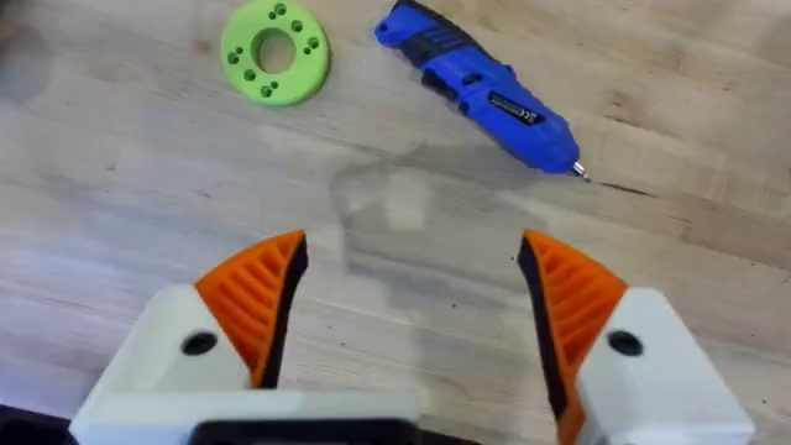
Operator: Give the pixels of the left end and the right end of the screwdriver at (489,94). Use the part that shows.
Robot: (388,7) and (588,180)
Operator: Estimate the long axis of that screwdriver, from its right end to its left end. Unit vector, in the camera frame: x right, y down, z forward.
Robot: [-0.77, -0.63, -0.08]
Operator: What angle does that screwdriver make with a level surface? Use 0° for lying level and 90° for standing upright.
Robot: 2°
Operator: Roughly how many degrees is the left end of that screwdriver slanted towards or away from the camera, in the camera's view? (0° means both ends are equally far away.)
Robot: towards by 4°
